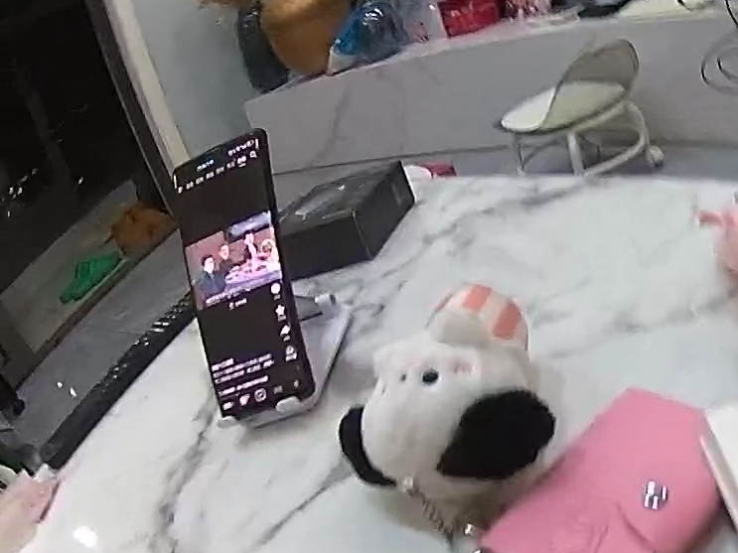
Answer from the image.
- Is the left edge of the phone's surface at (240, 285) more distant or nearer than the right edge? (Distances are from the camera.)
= More distant
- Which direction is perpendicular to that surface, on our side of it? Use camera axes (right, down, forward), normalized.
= (-0.41, 0.07, -0.91)
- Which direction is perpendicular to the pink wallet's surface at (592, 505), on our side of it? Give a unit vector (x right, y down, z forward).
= (-0.43, -0.83, -0.37)
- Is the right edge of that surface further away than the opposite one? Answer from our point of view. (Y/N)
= N
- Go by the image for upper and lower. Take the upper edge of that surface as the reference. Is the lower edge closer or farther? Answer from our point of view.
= Closer
